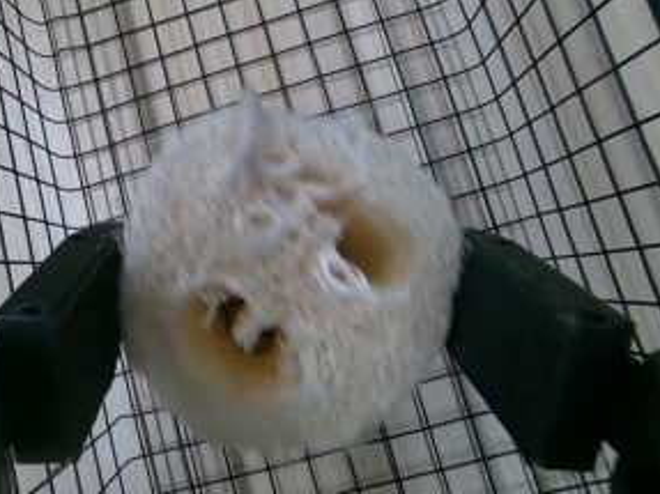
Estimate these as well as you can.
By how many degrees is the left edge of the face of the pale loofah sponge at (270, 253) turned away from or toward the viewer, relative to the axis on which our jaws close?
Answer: 0°
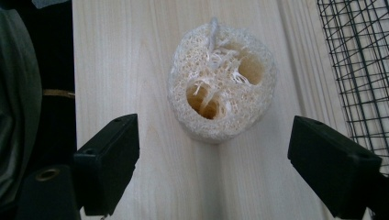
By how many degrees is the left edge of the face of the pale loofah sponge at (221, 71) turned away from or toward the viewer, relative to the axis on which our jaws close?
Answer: 4° toward
